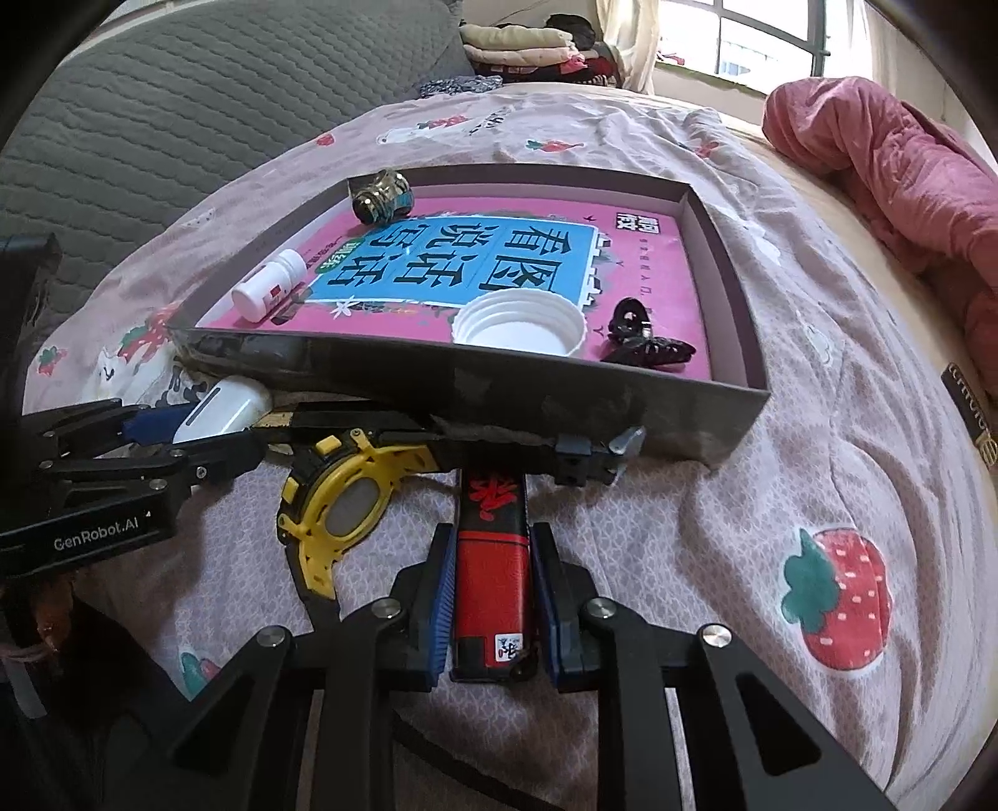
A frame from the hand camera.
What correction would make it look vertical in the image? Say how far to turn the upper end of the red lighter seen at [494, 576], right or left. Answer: Turn it 2 deg right
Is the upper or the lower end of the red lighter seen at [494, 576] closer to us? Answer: Lower
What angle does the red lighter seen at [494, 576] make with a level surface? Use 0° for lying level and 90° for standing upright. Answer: 8 deg
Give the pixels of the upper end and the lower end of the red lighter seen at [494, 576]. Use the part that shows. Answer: [491, 470] and [497, 681]
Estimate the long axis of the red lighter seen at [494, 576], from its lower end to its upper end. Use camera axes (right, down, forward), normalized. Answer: x=-0.04, y=-0.69, z=0.72
